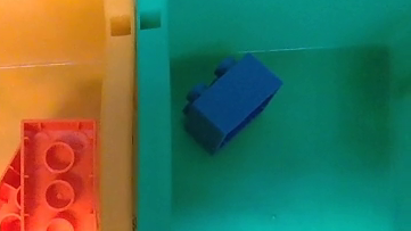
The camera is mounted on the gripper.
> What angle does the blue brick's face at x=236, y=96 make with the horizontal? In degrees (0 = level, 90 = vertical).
2 deg
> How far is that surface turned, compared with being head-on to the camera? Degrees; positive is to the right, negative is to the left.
10
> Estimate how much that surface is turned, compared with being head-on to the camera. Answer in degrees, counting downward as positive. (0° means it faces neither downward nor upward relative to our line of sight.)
-21
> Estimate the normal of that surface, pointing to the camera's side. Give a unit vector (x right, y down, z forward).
(0.10, -0.32, -0.94)
